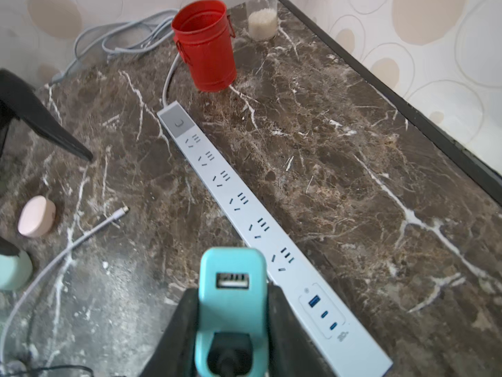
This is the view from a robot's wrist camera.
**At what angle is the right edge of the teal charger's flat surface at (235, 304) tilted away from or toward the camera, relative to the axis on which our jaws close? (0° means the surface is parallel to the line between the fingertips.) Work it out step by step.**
Normal (right, down, forward): [0.03, -0.32, -0.95]
Line between the fingertips: [1.00, 0.00, 0.08]
Result: toward by 3 degrees

